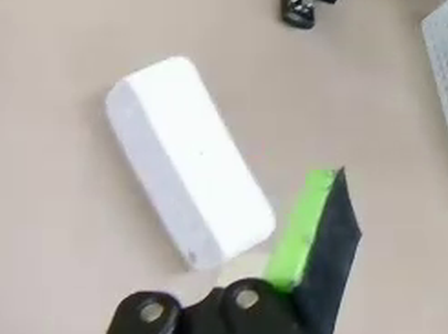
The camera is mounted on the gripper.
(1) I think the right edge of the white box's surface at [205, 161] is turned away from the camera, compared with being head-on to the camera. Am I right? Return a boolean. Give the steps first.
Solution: Normal (right, down, forward): x=0.45, y=-0.26, z=-0.86
Result: True
